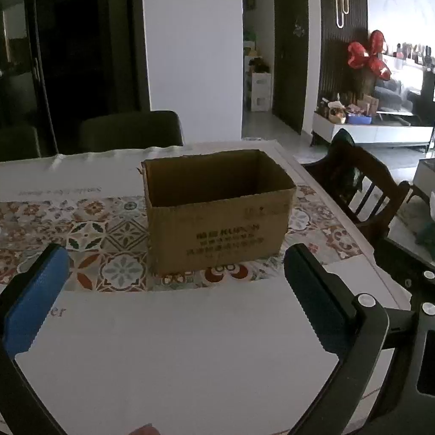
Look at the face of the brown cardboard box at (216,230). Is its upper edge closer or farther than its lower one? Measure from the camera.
closer
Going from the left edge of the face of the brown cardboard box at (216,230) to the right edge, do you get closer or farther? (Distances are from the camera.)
farther
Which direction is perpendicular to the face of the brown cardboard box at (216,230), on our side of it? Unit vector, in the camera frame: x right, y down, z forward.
(0.26, 0.63, -0.73)
